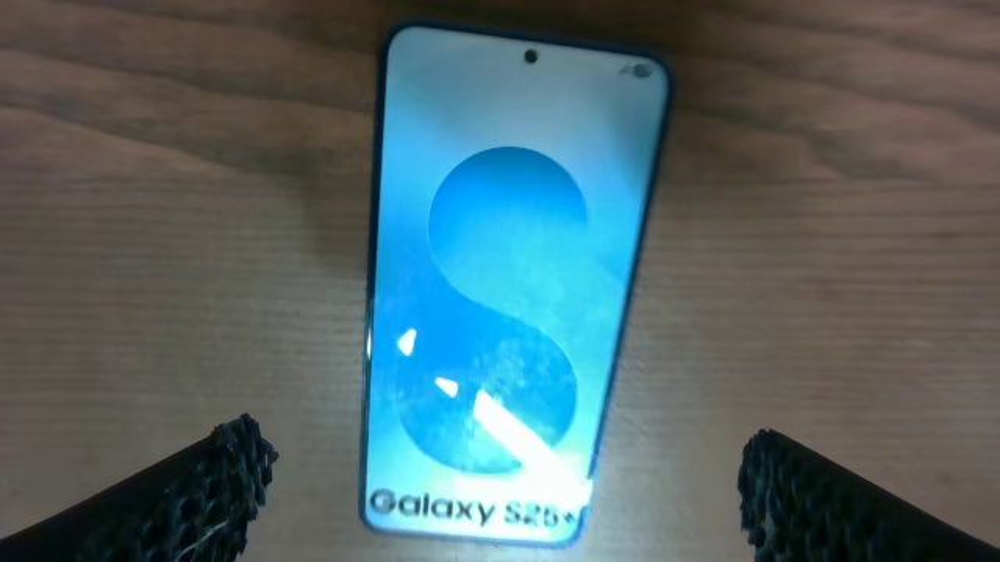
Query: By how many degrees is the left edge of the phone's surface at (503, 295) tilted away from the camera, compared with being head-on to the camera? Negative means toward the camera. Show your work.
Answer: Normal (right, down, forward): [0.03, 0.30, -0.95]
Result: -2
